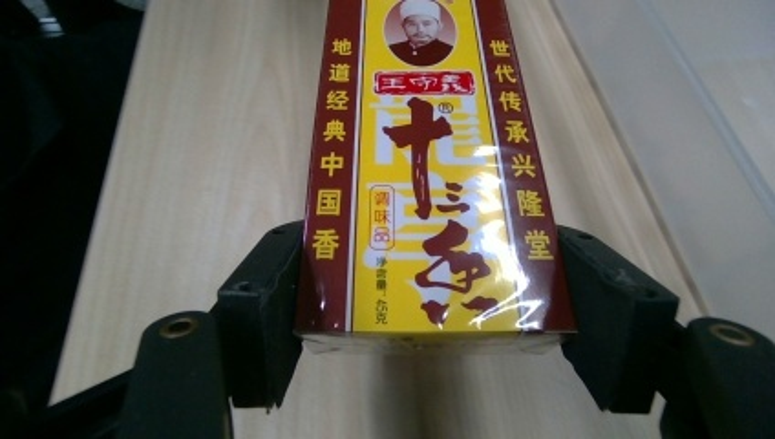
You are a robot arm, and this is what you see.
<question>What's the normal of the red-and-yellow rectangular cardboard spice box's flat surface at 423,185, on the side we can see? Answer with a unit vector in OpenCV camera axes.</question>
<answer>[-0.01, -0.43, -0.90]</answer>
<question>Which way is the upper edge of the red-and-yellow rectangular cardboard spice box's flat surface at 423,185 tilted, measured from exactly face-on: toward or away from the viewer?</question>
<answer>away</answer>
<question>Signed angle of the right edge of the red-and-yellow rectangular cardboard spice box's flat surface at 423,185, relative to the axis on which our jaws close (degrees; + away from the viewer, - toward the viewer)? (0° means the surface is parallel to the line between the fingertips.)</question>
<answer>-1</answer>
